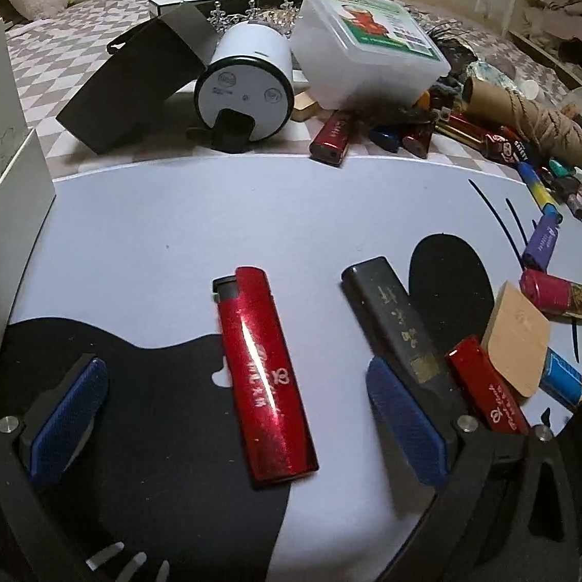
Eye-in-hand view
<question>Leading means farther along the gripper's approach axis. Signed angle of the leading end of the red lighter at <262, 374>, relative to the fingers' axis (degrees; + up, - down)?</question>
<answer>40</answer>
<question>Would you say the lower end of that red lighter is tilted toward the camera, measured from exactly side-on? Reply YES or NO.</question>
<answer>YES</answer>
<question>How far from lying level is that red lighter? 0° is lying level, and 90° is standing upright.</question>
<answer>1 deg.</answer>
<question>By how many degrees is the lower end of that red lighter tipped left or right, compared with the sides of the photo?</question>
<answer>Right by 12 deg.</answer>
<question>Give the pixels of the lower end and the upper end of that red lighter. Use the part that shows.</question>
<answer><285, 480> and <238, 267></answer>
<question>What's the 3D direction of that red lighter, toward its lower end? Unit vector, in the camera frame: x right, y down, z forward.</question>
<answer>[0.26, 0.85, -0.46]</answer>
